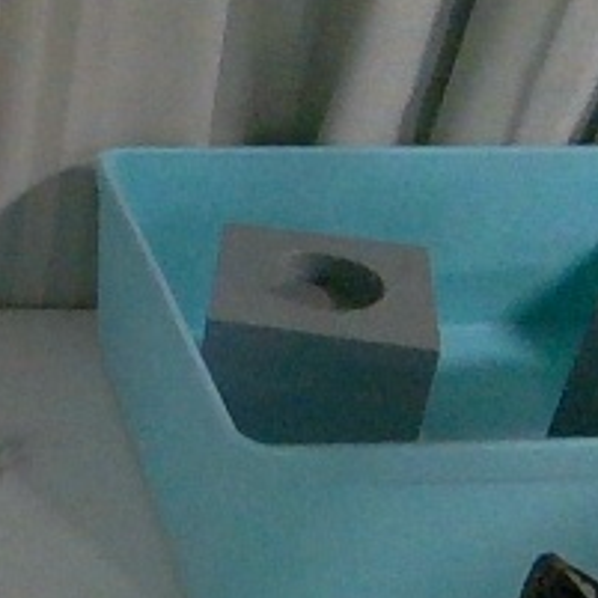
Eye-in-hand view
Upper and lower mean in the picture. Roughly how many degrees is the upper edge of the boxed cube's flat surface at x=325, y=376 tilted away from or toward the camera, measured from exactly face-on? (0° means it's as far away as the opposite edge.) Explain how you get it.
Normal (right, down, forward): x=-0.04, y=0.43, z=-0.90
Result: 29 deg toward the camera
